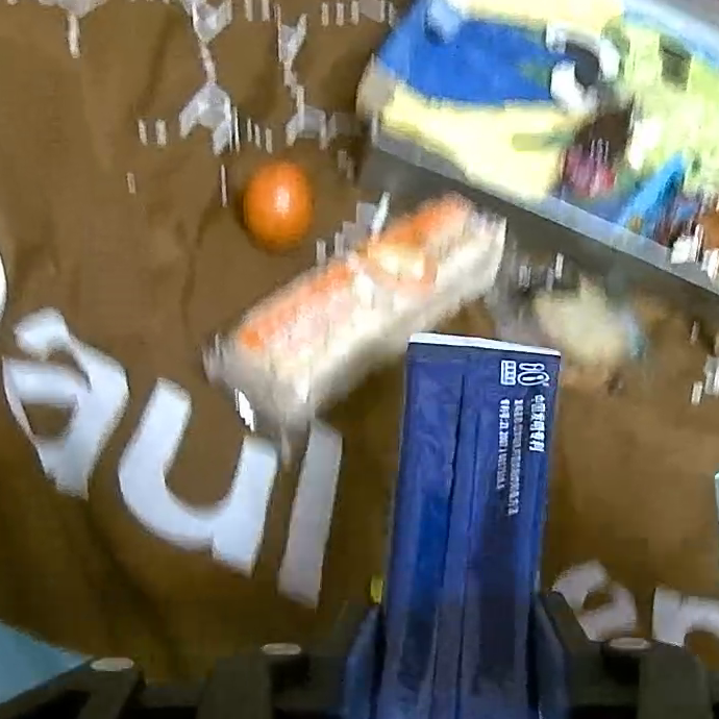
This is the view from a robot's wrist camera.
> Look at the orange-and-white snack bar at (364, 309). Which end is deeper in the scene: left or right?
right
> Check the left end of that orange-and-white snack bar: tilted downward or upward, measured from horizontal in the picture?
down
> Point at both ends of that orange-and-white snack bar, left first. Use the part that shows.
(233, 405) and (499, 218)
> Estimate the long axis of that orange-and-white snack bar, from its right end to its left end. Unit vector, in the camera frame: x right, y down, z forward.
(-0.66, 0.50, -0.55)
